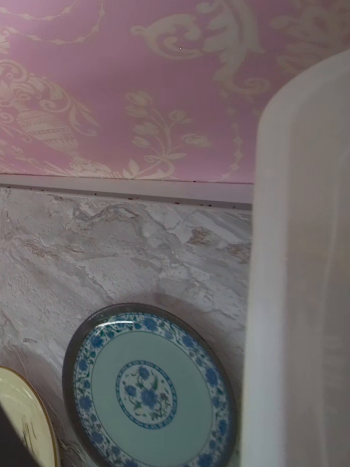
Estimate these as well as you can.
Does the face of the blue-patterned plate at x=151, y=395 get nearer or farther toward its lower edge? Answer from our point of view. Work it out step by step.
Normal (right, down, forward): x=-0.42, y=-0.41, z=-0.81
Result: nearer
